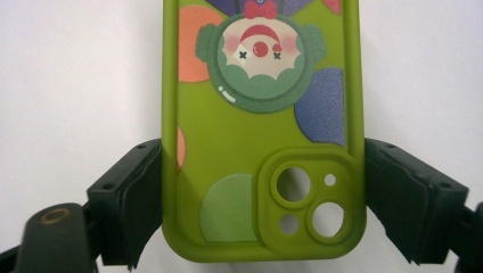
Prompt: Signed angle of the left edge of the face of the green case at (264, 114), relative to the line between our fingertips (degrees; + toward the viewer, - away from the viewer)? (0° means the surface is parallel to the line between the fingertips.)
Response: 0

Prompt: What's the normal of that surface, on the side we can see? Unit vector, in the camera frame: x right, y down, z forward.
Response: x=0.00, y=-0.02, z=-1.00

